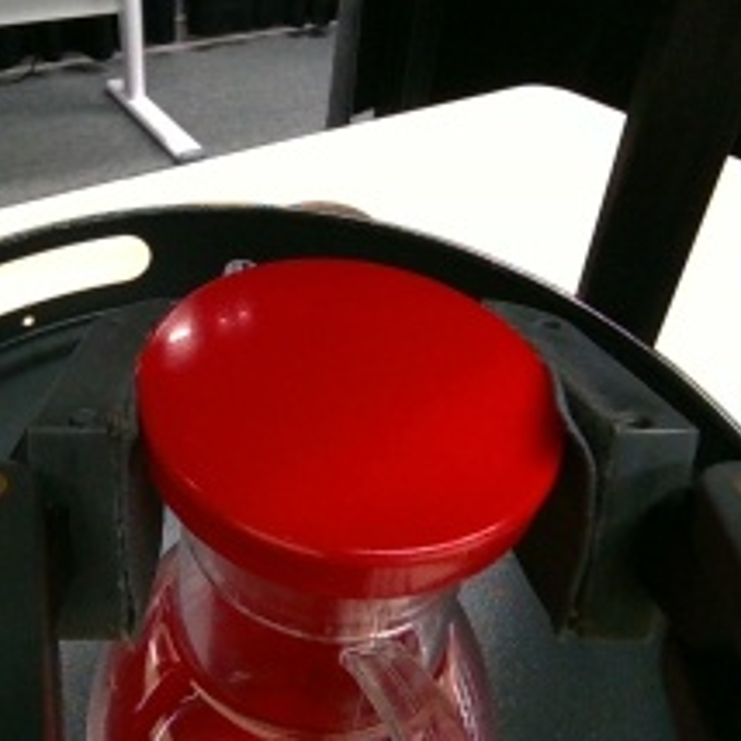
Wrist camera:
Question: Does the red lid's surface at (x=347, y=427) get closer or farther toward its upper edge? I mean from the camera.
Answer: Farther.

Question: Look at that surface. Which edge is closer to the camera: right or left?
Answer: Left.

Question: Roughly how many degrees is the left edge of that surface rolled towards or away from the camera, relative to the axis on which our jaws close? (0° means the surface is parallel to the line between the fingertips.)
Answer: 3 degrees towards.

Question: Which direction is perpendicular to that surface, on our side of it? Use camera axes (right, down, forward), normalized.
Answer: (0.14, -0.76, -0.64)

